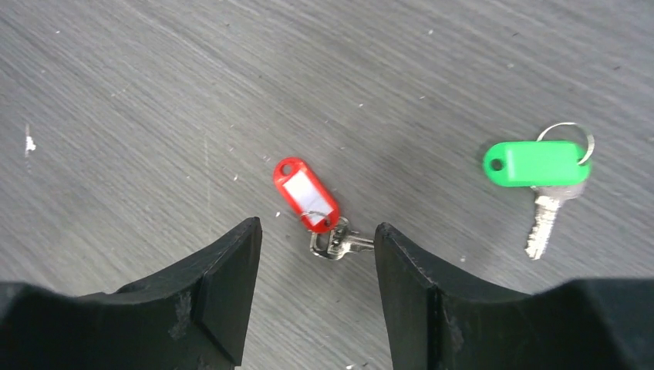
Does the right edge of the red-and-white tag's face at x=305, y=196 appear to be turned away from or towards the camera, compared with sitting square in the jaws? towards the camera
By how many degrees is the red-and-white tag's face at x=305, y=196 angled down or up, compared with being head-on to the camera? 0 degrees
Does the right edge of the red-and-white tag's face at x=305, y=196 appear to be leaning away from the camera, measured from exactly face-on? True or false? false
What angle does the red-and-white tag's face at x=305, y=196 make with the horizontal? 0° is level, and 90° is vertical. 2 degrees
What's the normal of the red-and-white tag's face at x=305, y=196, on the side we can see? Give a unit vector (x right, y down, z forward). [-0.25, -0.03, -0.97]
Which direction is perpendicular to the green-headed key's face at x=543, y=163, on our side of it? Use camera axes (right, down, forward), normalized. [-0.09, -0.15, -0.99]
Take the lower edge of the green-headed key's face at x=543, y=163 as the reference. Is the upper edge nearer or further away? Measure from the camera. further away
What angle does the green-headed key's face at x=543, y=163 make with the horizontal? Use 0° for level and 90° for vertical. 10 degrees
